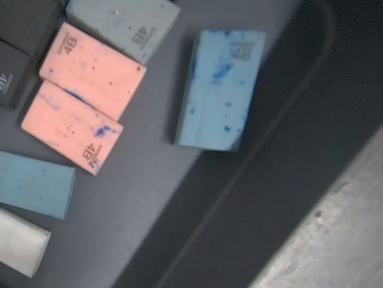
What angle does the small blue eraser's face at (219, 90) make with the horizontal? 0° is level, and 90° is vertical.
1°.

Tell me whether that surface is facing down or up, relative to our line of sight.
Up.

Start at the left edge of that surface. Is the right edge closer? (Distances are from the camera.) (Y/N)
N

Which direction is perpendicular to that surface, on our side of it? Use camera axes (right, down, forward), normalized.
(0.30, -0.11, -0.95)

